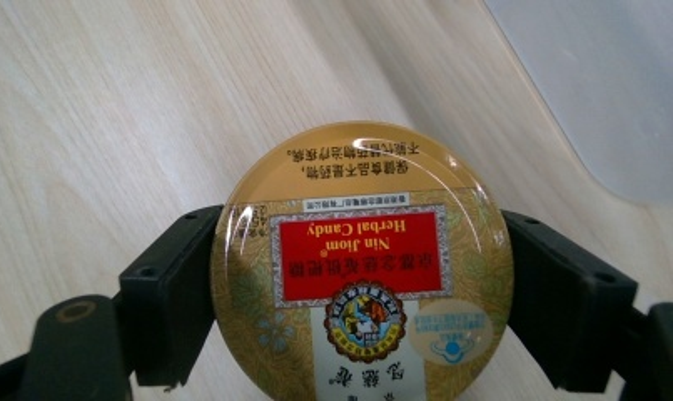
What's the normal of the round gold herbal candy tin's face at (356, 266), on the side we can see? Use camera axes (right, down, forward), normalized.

x=0.04, y=-0.05, z=-1.00

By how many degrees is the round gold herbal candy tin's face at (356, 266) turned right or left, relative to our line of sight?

6 degrees right

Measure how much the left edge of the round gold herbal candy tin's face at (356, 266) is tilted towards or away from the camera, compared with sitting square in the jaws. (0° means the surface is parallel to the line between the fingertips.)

1 degree away

